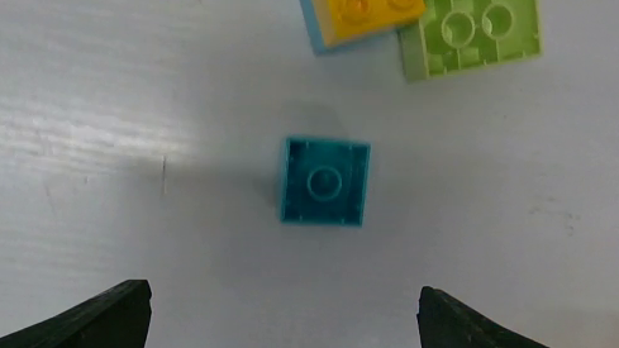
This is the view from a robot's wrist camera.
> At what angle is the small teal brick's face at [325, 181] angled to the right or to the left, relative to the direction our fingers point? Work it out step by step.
Normal (right, down, forward): x=0.12, y=0.16, z=-0.98
Fingers: x=0.00, y=-0.68, z=0.73
Result: right by 8 deg
